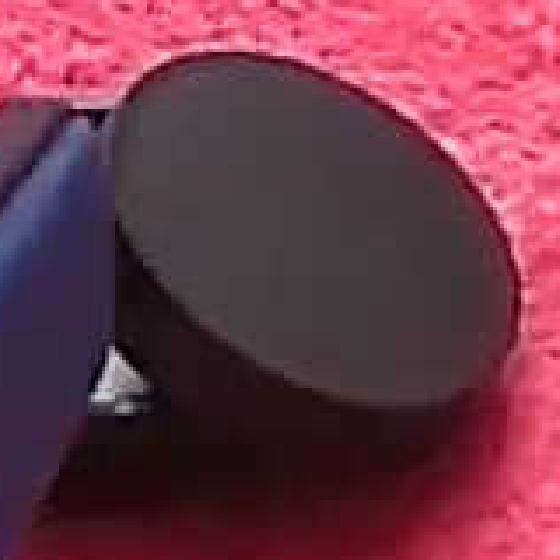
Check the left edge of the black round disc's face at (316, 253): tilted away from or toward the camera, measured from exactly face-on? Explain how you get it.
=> Normal (right, down, forward): [0.38, -0.60, -0.70]
Result: toward
